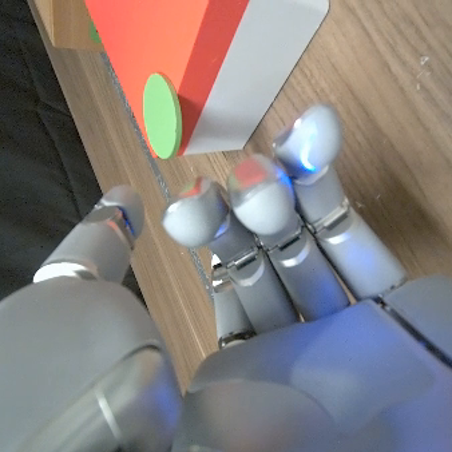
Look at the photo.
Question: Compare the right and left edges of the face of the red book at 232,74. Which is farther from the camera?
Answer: right

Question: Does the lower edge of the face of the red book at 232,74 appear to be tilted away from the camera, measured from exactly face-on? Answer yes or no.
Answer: yes

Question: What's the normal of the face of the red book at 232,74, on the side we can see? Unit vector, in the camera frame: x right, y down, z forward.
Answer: (0.44, 0.83, -0.35)

